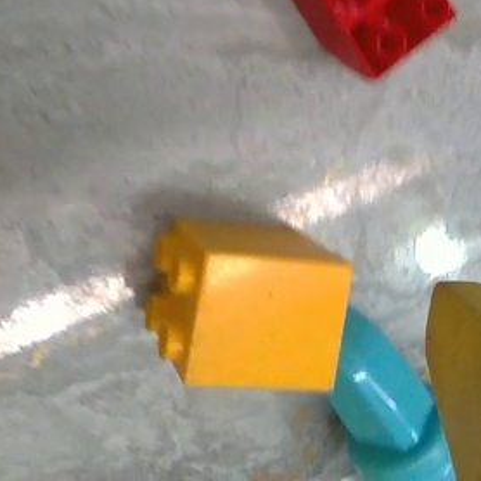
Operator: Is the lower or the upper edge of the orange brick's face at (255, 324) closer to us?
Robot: The upper edge.
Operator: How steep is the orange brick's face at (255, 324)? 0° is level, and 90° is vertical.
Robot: 1°.
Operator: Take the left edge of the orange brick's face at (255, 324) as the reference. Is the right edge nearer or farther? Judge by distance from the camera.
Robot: Farther.
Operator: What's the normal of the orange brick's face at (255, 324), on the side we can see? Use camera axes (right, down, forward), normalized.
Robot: (0.32, 0.28, -0.90)
